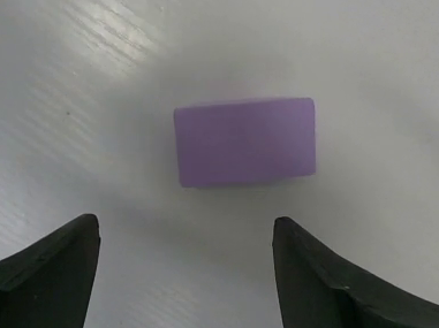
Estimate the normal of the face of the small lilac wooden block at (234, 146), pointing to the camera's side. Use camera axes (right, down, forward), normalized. x=0.05, y=0.03, z=-1.00
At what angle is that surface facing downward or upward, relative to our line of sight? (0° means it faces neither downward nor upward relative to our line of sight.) 0°
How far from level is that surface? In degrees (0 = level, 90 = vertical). 10°
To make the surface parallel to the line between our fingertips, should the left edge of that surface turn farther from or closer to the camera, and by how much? turn it farther from the camera by 1°
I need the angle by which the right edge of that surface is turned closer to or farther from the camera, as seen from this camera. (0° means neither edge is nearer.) farther from the camera by 5°
